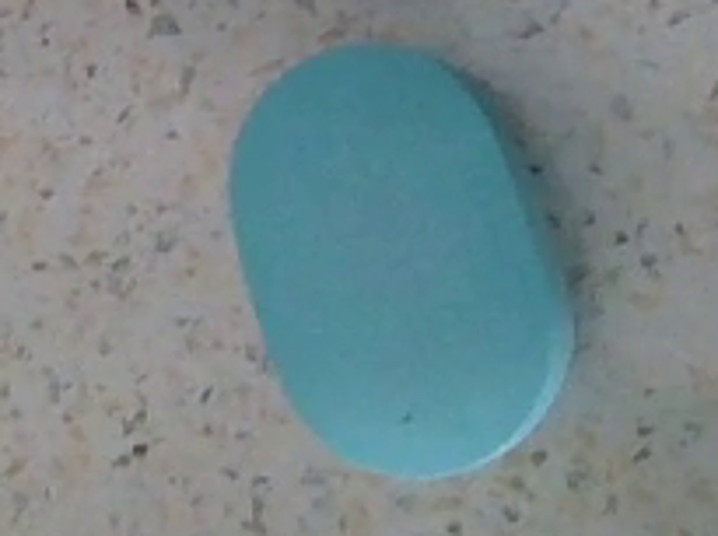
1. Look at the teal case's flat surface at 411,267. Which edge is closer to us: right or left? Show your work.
Normal (right, down, forward): x=-0.30, y=0.02, z=-0.95
Result: the right edge
